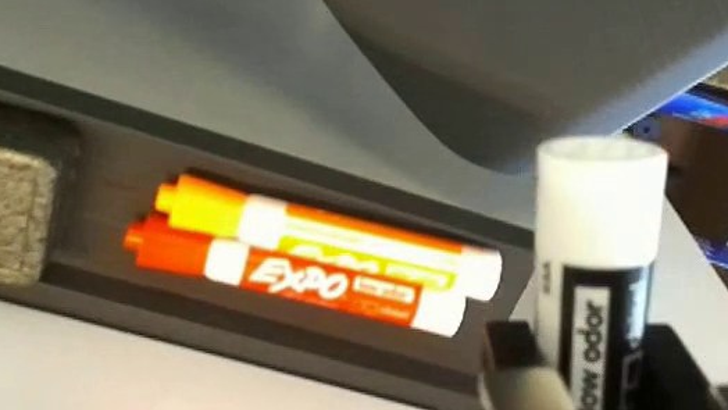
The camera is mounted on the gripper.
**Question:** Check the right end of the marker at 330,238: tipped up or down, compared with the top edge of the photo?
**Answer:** Down

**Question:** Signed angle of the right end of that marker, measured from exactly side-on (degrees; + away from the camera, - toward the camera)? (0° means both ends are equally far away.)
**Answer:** 7

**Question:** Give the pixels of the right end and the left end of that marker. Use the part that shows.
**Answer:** 499,280 and 156,195

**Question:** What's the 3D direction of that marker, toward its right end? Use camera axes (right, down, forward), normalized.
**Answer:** x=0.96, y=0.25, z=0.15

